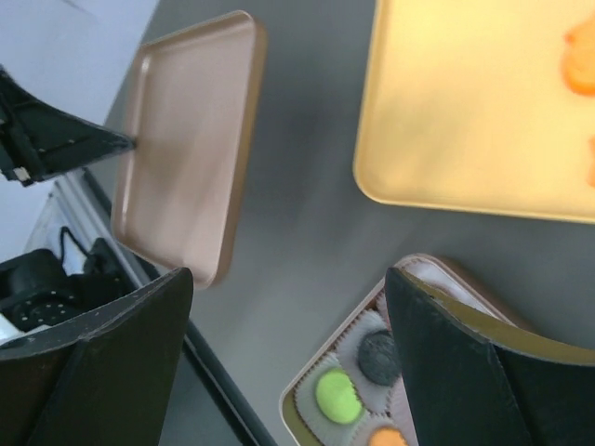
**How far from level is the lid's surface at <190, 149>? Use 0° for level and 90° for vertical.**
10 degrees

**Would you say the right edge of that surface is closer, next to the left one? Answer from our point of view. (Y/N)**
Y

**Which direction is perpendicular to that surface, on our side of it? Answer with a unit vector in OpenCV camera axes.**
(-0.68, -0.06, -0.73)

